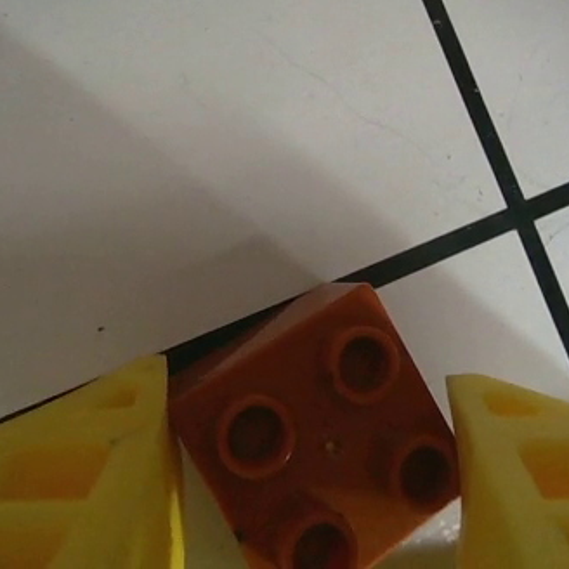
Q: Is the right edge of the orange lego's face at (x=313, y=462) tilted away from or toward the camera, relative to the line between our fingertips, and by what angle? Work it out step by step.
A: Normal (right, down, forward): x=0.17, y=0.03, z=-0.99
Line between the fingertips: x=1.00, y=0.00, z=-0.03
Result: away from the camera by 11 deg
